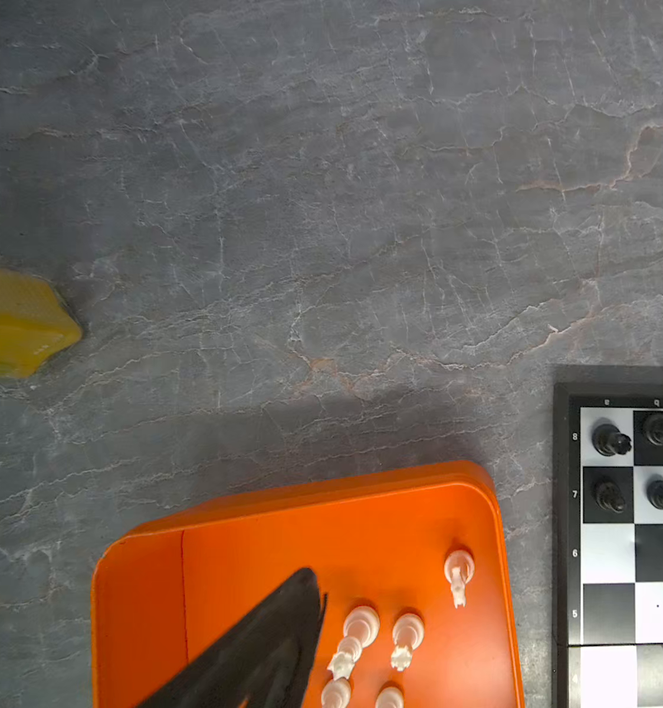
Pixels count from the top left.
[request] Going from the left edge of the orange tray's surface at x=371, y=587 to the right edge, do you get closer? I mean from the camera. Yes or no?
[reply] yes
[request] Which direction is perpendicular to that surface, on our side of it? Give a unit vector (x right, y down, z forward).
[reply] [-0.33, -0.11, -0.94]
